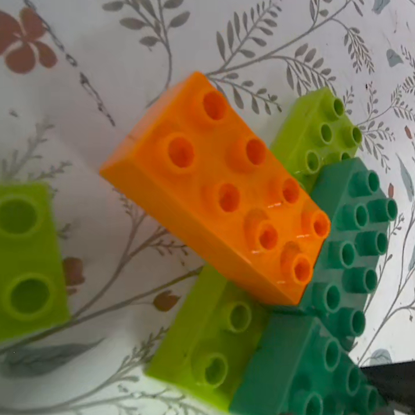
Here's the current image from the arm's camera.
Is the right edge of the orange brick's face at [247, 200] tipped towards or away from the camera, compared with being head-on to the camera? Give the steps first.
Normal (right, down, forward): (0.54, -0.09, -0.84)
Result: away
